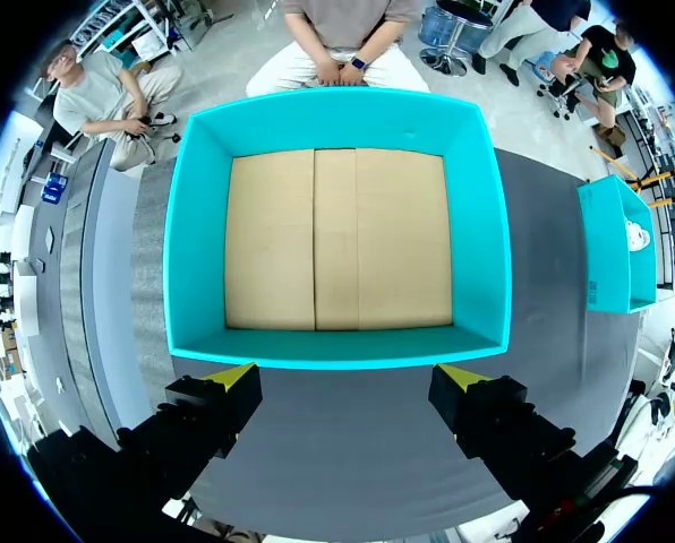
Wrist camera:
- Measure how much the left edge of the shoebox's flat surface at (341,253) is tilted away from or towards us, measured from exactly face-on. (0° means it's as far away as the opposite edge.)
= 0°.
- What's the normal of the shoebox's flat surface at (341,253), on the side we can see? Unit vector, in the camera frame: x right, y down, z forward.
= (-0.02, -0.03, -1.00)
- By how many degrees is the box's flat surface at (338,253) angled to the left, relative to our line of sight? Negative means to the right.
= 1
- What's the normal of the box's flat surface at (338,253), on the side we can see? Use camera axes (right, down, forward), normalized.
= (-0.02, -0.03, -1.00)
